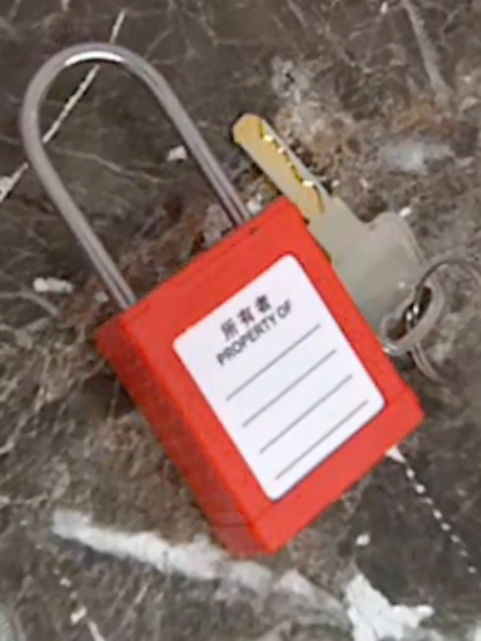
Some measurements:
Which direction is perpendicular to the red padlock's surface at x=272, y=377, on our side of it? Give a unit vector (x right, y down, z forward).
(0.36, -0.15, -0.92)

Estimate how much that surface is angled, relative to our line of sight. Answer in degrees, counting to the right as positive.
23

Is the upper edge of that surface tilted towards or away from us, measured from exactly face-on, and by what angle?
away by 7 degrees

